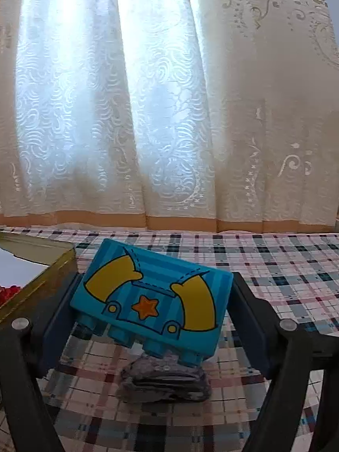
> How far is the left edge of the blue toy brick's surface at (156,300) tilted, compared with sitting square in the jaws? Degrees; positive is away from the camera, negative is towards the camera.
3
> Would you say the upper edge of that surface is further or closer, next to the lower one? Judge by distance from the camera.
Further.
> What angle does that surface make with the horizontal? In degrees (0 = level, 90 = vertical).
33 degrees.
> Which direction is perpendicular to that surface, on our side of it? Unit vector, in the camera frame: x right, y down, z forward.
x=0.01, y=-0.59, z=-0.80
